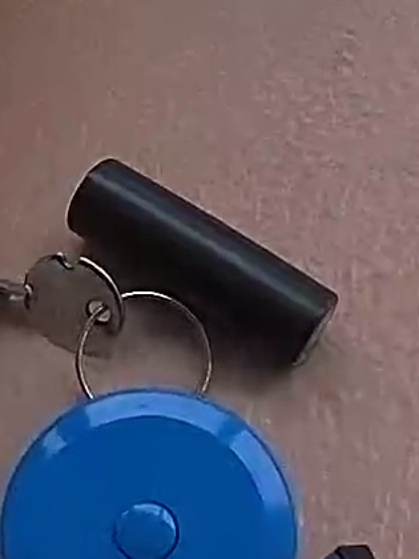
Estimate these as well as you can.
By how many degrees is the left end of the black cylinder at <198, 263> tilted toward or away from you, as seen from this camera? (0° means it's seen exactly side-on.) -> away from me by 13°
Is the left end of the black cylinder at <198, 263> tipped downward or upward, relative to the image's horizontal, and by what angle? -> upward by 35°
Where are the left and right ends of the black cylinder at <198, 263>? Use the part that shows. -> <80, 183> and <314, 344>
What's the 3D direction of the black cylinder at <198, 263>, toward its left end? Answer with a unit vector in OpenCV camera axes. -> [-0.81, -0.56, 0.20]
